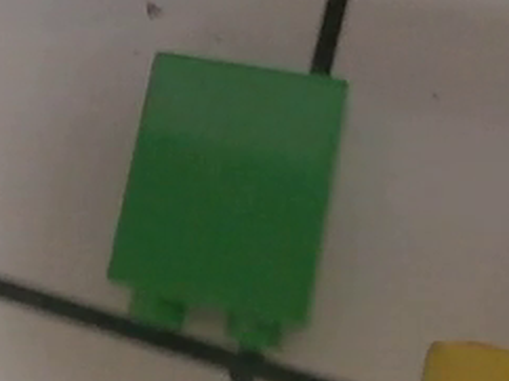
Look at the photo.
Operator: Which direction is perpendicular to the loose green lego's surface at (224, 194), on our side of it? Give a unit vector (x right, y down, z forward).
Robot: x=-0.09, y=-0.14, z=-0.99
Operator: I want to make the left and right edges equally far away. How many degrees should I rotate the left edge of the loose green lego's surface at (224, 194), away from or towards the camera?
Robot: turn it towards the camera by 7°
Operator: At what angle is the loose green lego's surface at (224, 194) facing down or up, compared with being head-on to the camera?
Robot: up by 8°
